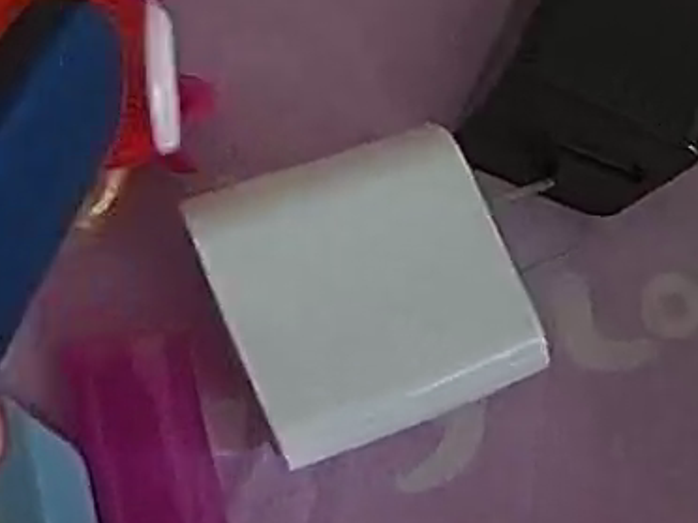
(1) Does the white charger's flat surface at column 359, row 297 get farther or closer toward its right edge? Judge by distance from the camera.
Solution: Farther.
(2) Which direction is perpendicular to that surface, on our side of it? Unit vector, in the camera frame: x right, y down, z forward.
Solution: [0.16, -0.10, -0.98]
